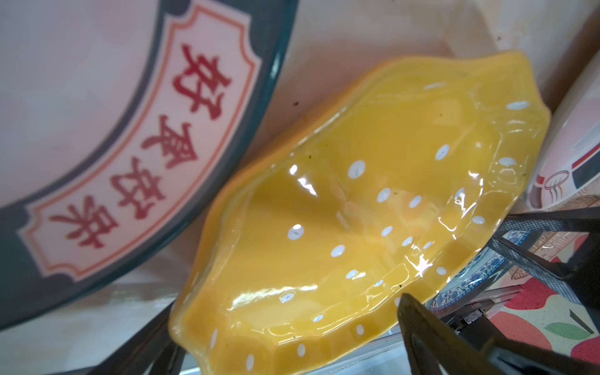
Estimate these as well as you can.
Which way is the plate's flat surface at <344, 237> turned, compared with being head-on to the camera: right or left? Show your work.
Normal (right, down, forward): [0.37, 0.53, -0.76]
Result: right

